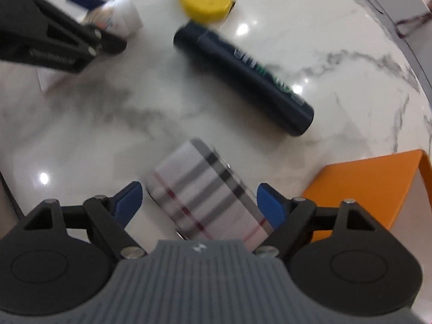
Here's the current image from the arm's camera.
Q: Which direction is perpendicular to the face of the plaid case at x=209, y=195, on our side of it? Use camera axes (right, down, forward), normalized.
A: (0.17, -0.09, -0.98)
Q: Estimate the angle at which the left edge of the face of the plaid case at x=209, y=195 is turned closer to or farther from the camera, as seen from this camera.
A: 8° closer
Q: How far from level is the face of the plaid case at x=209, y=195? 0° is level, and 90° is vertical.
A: 3°
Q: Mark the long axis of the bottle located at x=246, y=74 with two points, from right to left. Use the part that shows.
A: x=309, y=126 and x=179, y=27
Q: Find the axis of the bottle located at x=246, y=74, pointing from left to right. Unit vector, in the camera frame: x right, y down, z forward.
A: (0.79, 0.59, 0.15)
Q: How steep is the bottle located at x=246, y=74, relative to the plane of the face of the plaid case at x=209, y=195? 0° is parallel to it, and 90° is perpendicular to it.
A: 4°
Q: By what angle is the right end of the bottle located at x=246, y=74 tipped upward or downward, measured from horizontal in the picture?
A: 38° down
